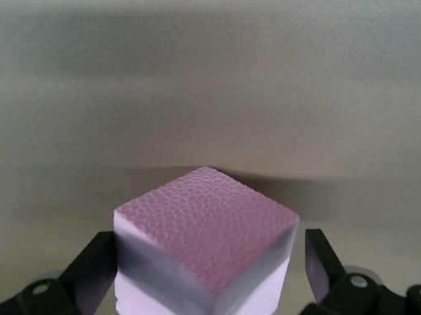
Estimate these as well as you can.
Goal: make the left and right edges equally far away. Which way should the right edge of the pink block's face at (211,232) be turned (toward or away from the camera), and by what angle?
turn it 6 degrees toward the camera
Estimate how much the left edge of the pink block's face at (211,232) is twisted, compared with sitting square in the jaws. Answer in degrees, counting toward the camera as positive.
7
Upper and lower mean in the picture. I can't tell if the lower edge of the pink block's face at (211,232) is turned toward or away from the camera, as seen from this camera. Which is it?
toward
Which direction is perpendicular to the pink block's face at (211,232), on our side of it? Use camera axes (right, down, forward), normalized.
(0.08, -0.84, -0.54)
